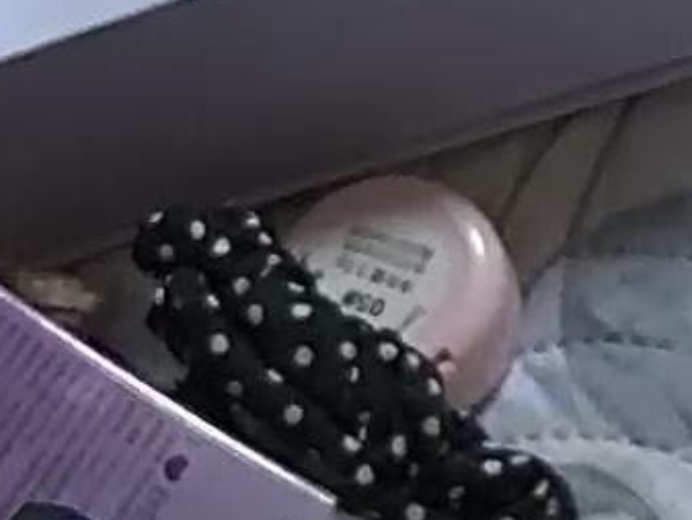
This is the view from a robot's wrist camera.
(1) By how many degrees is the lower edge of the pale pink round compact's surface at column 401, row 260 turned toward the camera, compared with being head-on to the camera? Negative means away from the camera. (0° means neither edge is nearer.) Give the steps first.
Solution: Normal (right, down, forward): [-0.29, -0.44, -0.85]
Result: 27
